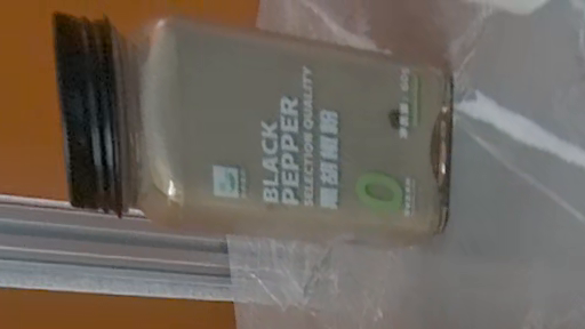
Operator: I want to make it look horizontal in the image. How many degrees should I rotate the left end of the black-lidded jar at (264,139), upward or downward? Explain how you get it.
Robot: Ends: left (59,123); right (451,153)
Result: Turn it downward by 4°.
